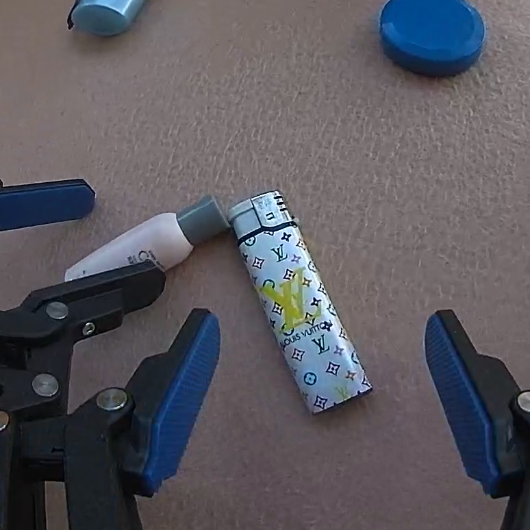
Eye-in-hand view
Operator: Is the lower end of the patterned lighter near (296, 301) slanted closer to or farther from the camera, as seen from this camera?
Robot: closer
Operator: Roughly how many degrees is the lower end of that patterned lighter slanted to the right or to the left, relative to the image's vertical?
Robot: right by 22°
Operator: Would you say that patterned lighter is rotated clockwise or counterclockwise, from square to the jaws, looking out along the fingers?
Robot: CCW
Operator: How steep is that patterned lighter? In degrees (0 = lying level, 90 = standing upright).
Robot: 0°
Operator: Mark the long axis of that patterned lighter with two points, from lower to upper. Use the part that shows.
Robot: (339, 405) and (255, 195)
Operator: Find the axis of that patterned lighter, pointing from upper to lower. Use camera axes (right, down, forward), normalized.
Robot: (0.33, 0.90, -0.29)
